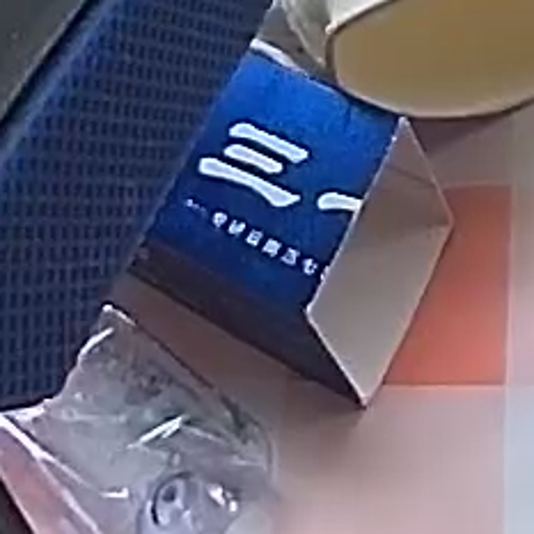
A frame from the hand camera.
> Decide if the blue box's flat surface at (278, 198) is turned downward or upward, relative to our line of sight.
Up.
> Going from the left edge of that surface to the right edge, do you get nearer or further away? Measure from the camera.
Nearer.
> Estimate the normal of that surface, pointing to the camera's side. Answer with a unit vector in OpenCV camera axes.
x=-0.38, y=-0.40, z=-0.83
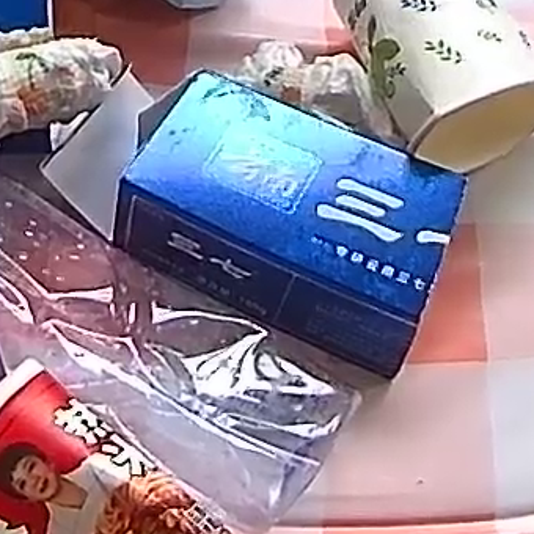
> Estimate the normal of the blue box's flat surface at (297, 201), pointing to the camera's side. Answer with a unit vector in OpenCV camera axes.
x=0.12, y=-0.41, z=-0.91
